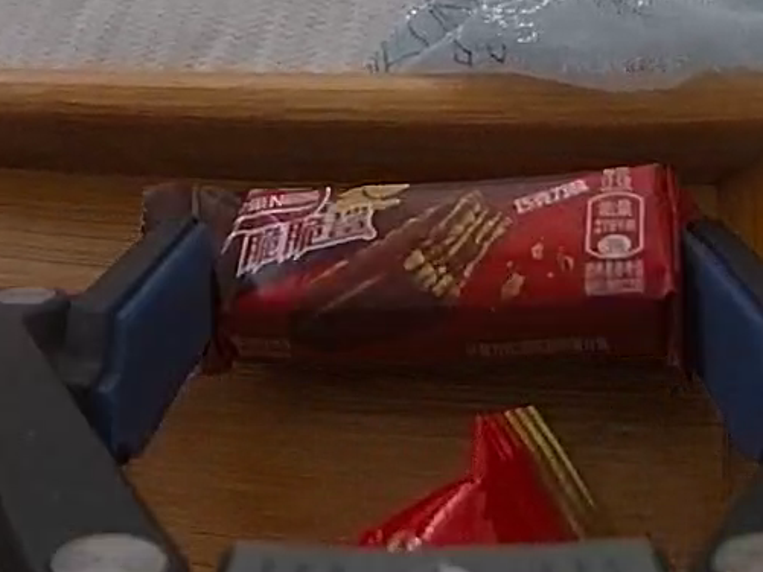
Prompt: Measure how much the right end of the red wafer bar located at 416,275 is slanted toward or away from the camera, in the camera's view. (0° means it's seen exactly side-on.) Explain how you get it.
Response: Ends: right 683,255; left 148,284
Axis, left to right (right, down, forward): x=0.97, y=-0.05, z=-0.24
Result: 13° toward the camera.

